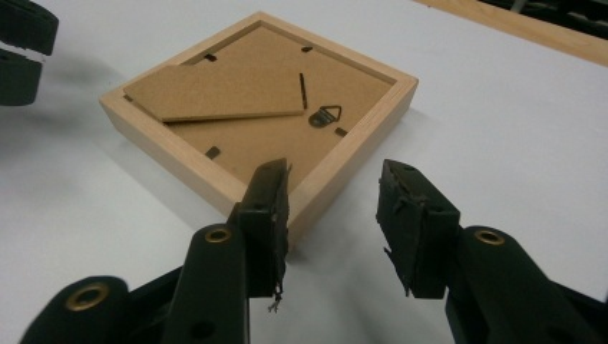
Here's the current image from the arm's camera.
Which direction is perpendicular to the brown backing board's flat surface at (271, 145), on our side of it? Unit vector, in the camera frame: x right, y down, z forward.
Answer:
x=0.04, y=-0.61, z=-0.79
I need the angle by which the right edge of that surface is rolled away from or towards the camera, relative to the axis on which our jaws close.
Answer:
Away by 2 deg
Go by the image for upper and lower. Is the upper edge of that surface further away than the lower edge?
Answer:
Yes
